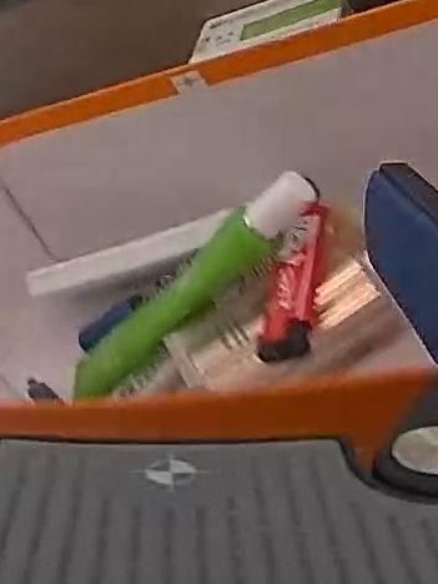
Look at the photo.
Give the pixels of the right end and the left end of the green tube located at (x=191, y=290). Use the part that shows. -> (x=307, y=181) and (x=71, y=394)
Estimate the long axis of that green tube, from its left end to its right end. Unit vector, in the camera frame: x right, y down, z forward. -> x=0.72, y=-0.67, z=-0.18
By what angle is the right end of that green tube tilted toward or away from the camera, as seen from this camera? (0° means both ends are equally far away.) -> Toward the camera by 12 deg
